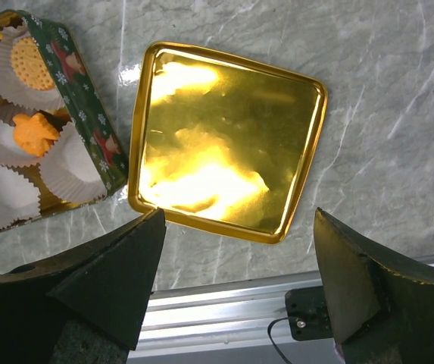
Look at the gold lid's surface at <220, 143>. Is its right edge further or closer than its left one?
Closer
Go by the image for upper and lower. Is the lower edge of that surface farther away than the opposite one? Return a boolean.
True
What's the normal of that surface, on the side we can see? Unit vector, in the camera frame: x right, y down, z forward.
[-0.17, 0.32, -0.93]
